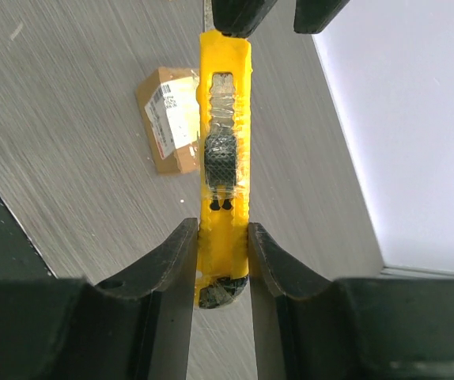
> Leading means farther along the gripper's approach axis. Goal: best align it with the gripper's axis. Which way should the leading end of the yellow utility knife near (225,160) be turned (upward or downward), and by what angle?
turn it downward by 48 degrees
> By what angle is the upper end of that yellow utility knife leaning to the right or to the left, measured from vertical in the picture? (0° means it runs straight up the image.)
0 degrees
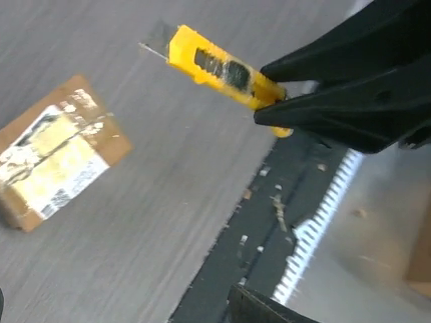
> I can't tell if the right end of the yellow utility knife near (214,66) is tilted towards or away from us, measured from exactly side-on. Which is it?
away from us
